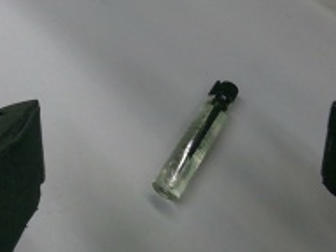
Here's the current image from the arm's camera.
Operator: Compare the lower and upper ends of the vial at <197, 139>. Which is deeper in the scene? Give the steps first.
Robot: Ends: lower <162, 196>; upper <232, 83>
Axis, upper to lower (right, down, forward): [-0.51, 0.76, -0.41]
Result: the upper end
